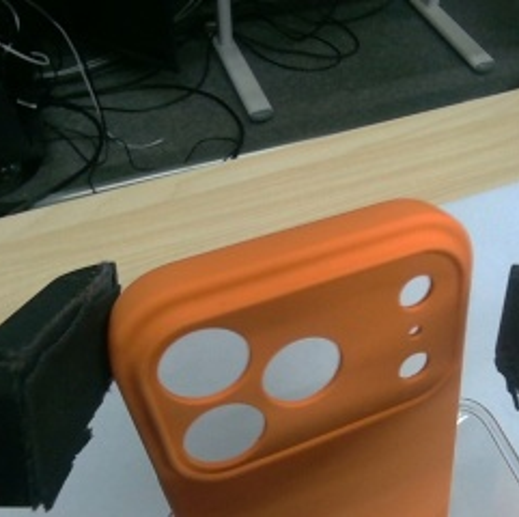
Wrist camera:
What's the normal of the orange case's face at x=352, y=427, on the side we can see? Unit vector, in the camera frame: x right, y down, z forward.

[0.28, 0.46, -0.84]

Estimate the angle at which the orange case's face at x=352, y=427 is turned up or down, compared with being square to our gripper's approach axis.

Down by 10°.

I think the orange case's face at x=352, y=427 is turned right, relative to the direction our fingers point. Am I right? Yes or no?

Yes.

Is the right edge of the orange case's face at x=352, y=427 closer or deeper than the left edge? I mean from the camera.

Deeper.

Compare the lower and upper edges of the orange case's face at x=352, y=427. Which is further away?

Lower.

